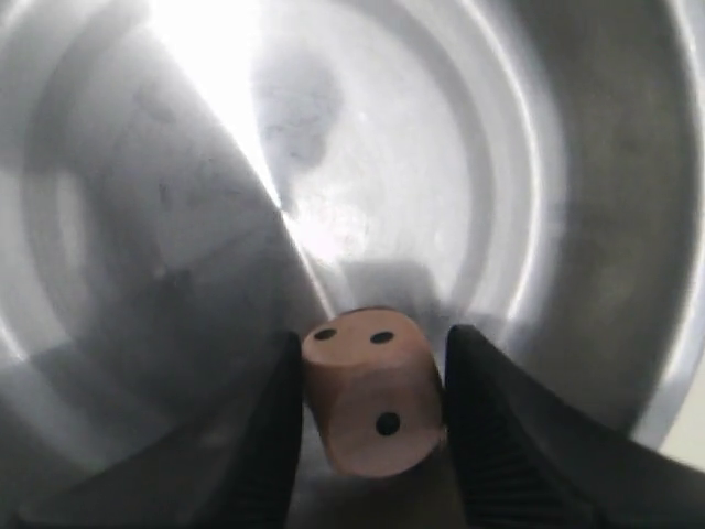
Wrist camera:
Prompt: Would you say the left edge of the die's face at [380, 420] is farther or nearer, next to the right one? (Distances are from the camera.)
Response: nearer

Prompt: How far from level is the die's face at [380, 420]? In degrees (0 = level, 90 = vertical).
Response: 4 degrees

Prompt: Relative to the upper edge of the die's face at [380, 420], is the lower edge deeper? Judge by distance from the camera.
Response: yes

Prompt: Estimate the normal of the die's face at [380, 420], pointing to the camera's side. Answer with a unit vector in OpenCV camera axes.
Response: [0.19, 0.25, -0.95]

